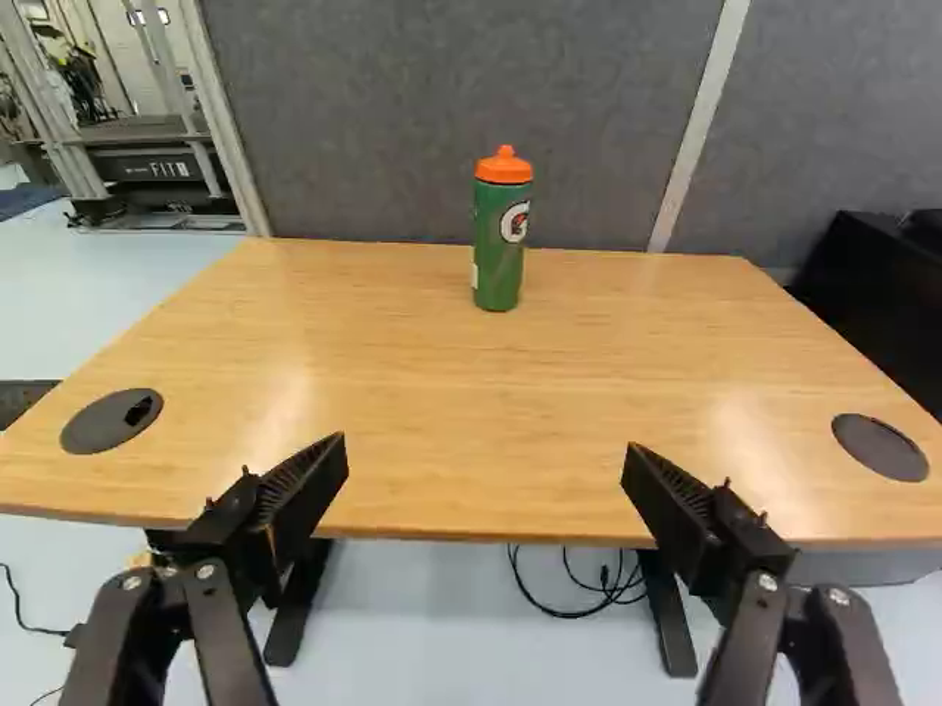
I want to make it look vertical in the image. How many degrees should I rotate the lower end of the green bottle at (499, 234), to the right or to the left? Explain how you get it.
Ends: lower (493, 311); upper (506, 144)
Result: Turn it 4° right
